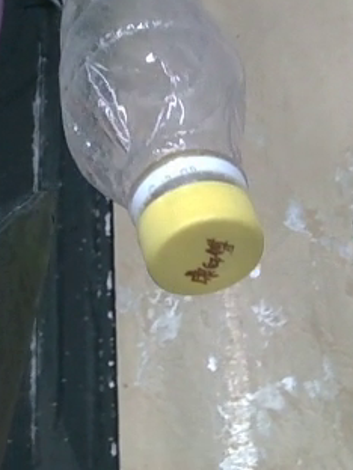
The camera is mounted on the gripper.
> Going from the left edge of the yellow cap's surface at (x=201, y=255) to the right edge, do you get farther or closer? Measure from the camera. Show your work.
Normal (right, down, forward): (0.19, 0.70, -0.69)
Result: farther
